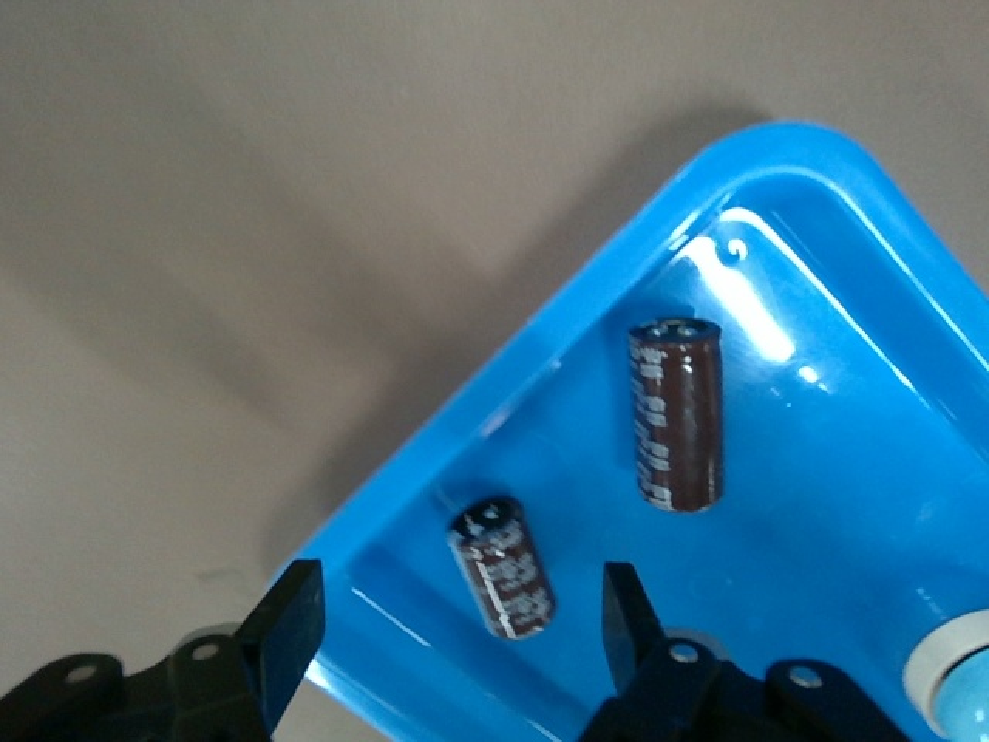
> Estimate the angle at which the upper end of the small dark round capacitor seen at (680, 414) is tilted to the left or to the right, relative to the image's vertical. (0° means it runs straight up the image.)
2° left.
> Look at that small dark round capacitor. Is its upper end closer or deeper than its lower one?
Closer.
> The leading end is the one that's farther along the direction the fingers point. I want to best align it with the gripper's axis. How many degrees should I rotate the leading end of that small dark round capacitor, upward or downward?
Turn it 73° up.
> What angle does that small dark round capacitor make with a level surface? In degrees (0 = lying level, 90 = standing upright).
4°.
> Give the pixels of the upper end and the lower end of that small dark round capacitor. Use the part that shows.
(676, 320) and (683, 511)
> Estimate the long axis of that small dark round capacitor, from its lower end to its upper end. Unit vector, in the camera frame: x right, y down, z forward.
x=-0.15, y=-0.92, z=-0.36
